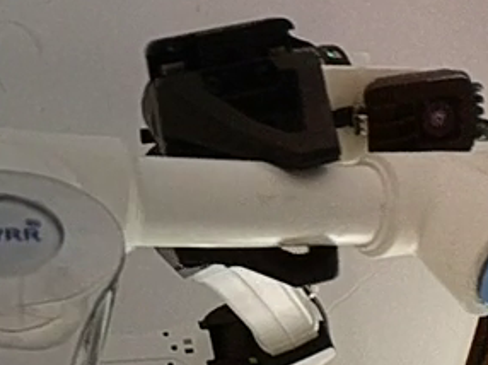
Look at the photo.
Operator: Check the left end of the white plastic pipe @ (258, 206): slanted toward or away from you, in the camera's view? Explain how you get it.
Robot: Ends: left (131, 202); right (384, 207)
Axis, right to left (right, down, forward): (-0.90, -0.04, -0.43)
Result: toward
